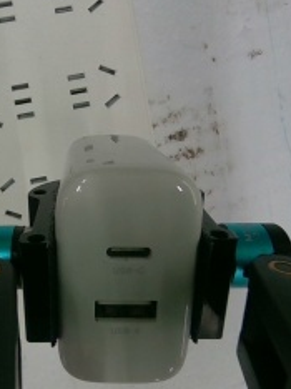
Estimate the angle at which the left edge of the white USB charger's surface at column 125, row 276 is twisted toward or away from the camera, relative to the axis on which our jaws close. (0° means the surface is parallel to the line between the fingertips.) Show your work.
Normal (right, down, forward): x=0.19, y=0.25, z=-0.95
Line between the fingertips: x=0.98, y=0.00, z=0.20
Result: 0 degrees

